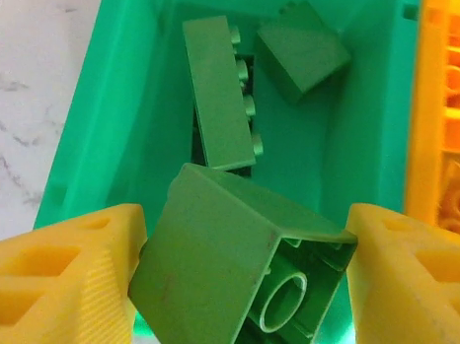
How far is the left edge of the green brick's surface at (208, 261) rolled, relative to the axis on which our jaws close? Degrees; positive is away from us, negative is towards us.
31
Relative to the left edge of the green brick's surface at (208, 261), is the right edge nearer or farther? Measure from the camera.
Nearer.
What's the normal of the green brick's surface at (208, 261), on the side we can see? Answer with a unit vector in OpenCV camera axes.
[-0.55, -0.23, -0.81]
